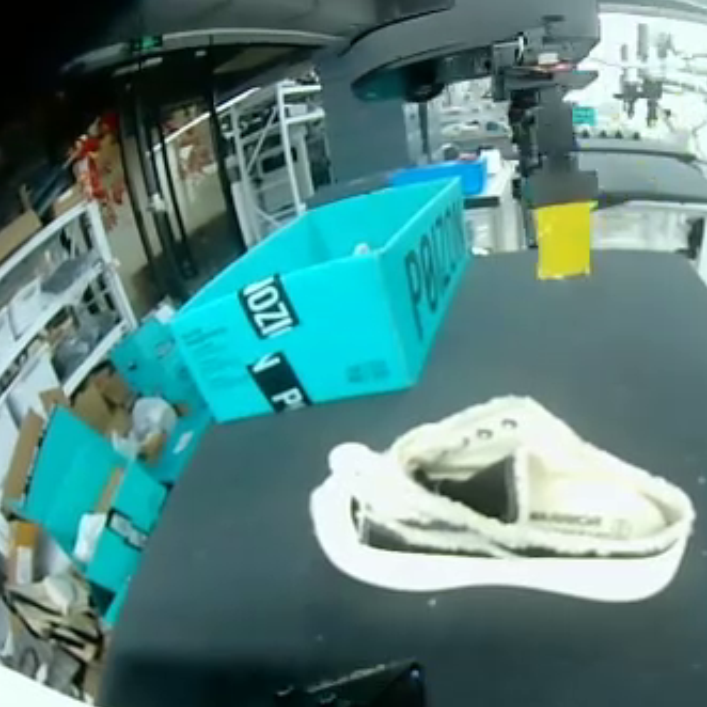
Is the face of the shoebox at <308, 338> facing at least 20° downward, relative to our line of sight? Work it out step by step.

Normal (right, down, forward): [-0.29, 0.52, -0.80]
Result: yes

